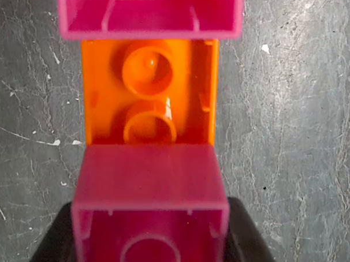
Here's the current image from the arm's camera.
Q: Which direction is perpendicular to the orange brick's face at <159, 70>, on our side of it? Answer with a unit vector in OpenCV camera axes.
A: x=0.02, y=0.56, z=-0.83
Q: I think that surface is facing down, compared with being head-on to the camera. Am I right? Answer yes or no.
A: Yes.
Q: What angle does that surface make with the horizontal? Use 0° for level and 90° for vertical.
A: 3 degrees.
